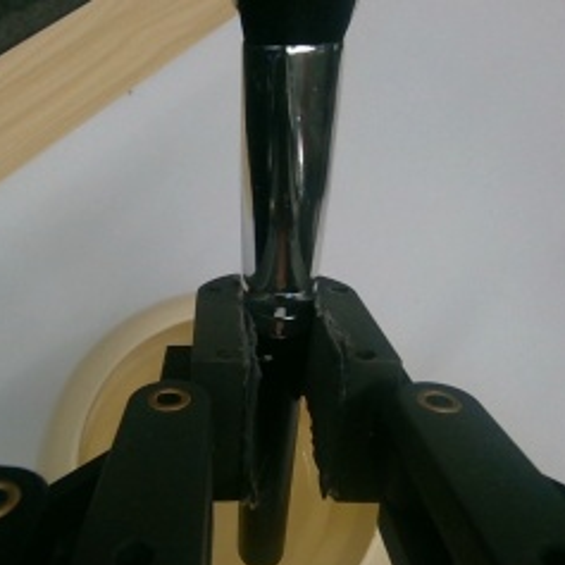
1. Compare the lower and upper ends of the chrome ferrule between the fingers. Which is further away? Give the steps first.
Ends: lower (x=275, y=337); upper (x=293, y=43)
Axis, upper to lower (right, down, forward): (-0.06, 0.90, 0.44)
Result: lower
